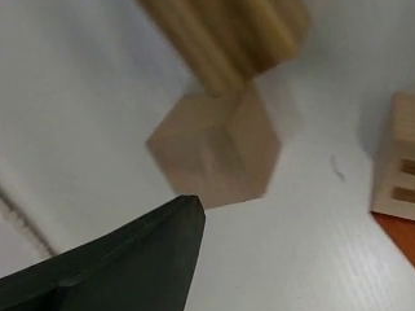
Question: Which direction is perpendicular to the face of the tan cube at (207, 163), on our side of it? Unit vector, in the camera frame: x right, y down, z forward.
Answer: [-0.32, 0.54, -0.78]

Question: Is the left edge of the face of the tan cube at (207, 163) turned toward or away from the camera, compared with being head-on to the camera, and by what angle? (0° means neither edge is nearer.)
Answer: 23 deg away

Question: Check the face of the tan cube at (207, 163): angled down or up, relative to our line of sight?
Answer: down

